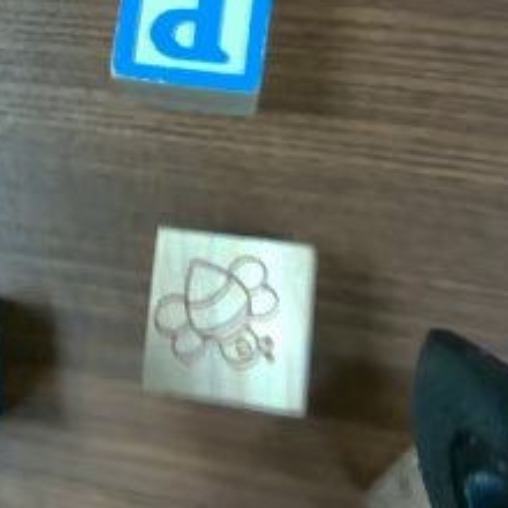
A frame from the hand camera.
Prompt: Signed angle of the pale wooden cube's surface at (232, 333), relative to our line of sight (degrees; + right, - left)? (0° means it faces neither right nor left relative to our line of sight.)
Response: 0

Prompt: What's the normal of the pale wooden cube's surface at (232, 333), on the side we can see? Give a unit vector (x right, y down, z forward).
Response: (0.03, 0.06, -1.00)

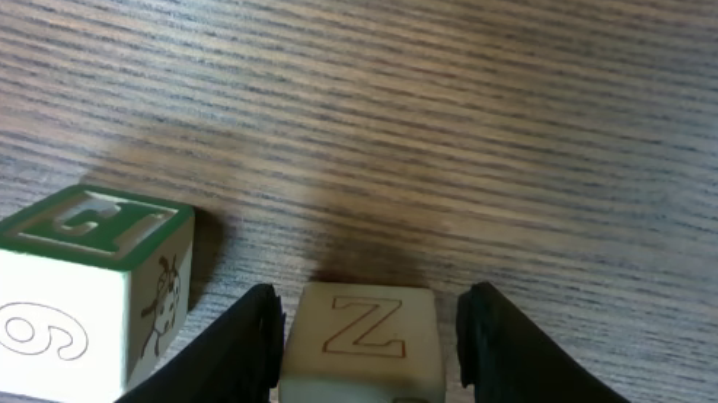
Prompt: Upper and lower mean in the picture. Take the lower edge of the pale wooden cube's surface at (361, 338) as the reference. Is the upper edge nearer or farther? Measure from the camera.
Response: Farther

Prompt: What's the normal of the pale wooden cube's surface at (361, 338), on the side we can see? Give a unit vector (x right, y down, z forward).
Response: (0.05, -0.92, -0.40)

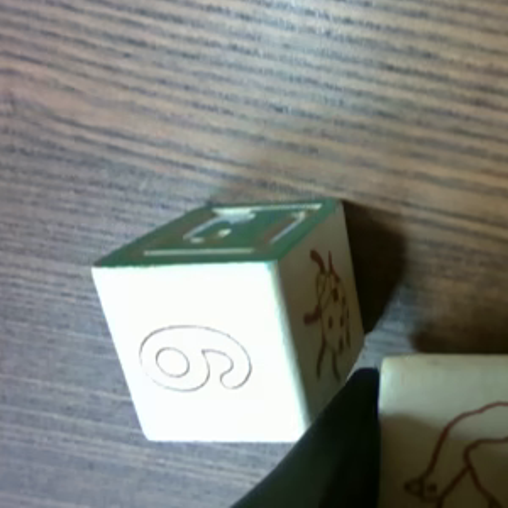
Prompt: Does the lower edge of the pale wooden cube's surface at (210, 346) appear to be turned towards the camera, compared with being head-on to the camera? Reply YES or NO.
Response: NO

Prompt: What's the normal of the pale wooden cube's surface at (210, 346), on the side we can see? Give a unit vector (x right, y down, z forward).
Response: (-0.45, 0.37, -0.81)

